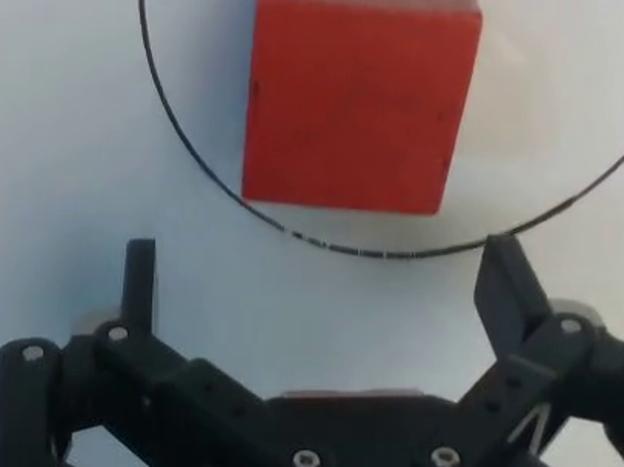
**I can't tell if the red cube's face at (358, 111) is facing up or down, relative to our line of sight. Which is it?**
Down.

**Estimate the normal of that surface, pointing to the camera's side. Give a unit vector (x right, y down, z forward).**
[-0.03, 0.55, -0.83]

